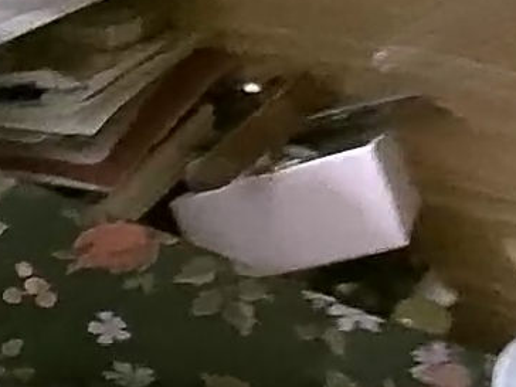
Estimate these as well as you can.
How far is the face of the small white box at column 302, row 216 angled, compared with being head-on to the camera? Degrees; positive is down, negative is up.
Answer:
14
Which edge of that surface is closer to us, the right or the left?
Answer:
right
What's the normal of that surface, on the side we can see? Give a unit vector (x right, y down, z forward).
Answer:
x=-0.19, y=0.21, z=-0.96
